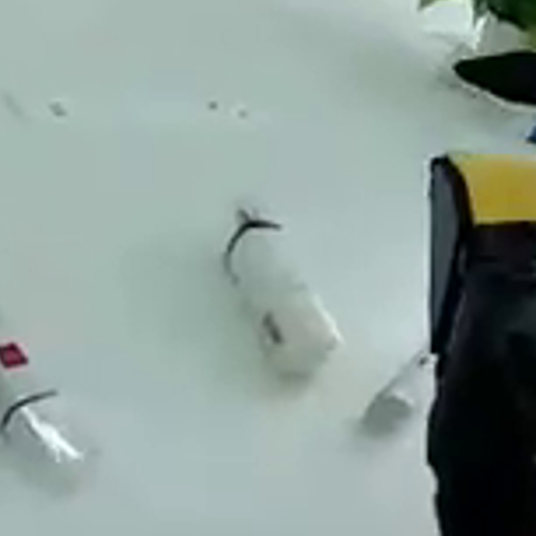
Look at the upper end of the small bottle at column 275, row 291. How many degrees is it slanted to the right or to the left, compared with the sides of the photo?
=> left by 28°
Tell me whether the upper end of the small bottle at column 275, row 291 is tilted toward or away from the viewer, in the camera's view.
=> away
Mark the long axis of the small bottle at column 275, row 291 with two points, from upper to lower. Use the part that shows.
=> column 233, row 210 and column 317, row 370
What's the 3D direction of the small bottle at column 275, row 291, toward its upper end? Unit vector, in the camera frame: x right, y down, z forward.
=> (-0.36, -0.68, 0.64)
